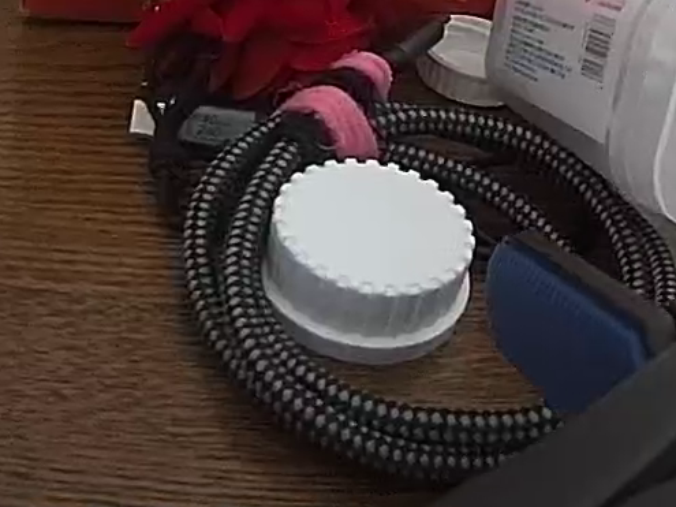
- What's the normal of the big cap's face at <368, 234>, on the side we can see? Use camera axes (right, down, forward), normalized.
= [0.20, -0.70, -0.68]
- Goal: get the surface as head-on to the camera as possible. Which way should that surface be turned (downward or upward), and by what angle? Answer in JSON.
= {"turn": "down", "degrees": 47}
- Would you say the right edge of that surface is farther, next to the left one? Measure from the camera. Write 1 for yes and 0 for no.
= 1
